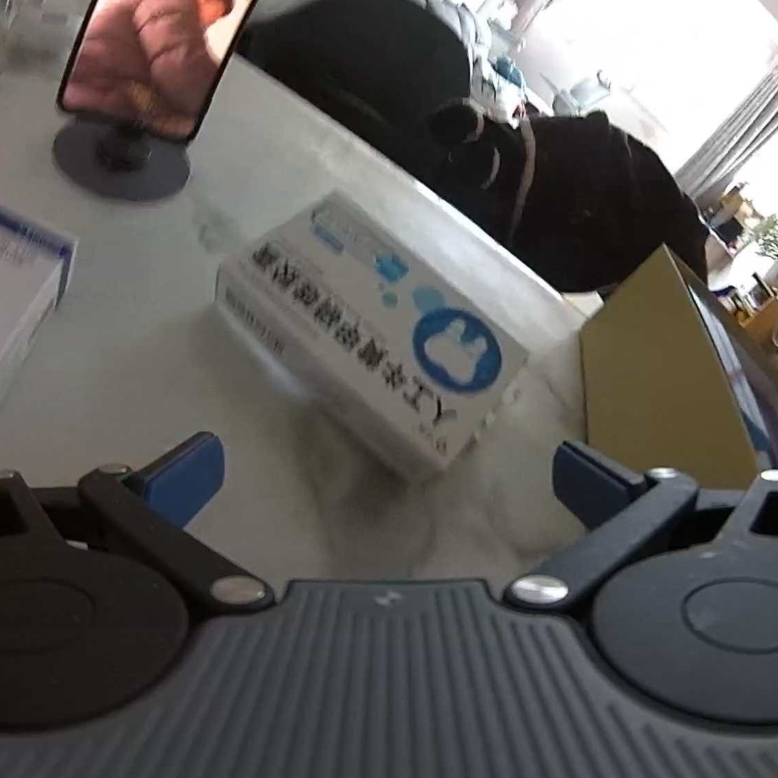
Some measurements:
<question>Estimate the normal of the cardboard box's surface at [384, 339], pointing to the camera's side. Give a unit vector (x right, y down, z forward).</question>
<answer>(0.32, -0.38, -0.87)</answer>
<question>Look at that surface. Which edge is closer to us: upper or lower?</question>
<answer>The lower edge</answer>
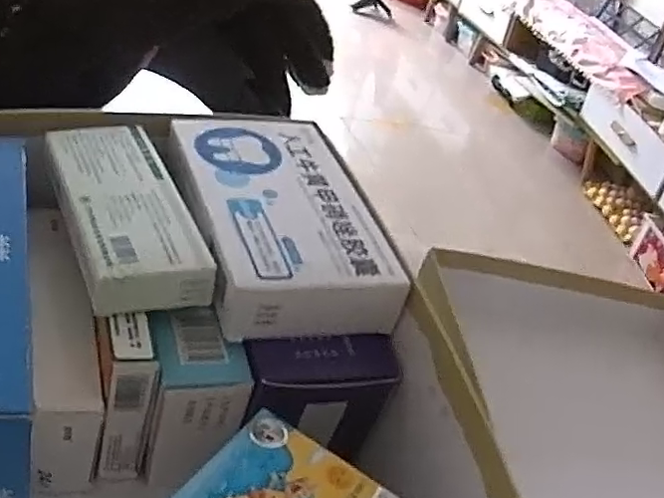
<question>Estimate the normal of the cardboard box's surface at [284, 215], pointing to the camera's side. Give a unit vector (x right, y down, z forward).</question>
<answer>(0.27, -0.77, -0.59)</answer>
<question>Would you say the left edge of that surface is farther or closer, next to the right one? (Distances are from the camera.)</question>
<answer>Closer</answer>
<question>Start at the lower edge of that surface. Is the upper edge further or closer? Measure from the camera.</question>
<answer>Further</answer>
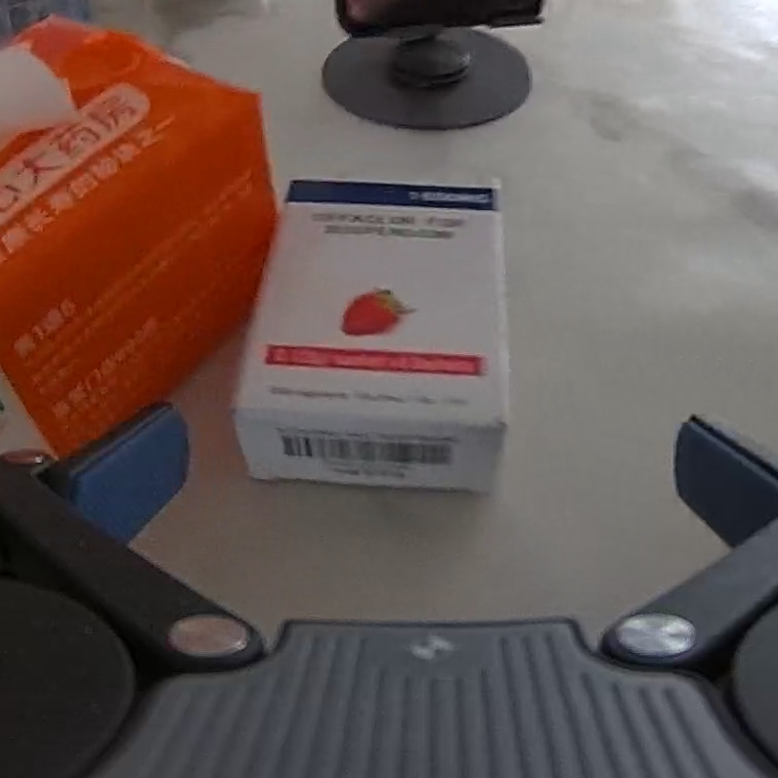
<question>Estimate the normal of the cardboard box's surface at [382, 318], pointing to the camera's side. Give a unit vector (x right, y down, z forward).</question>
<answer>(-0.01, -0.59, -0.81)</answer>
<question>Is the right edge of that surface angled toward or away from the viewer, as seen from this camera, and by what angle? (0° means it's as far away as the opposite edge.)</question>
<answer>Toward the viewer by 1 degree</answer>
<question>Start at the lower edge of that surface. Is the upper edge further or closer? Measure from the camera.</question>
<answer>Further</answer>
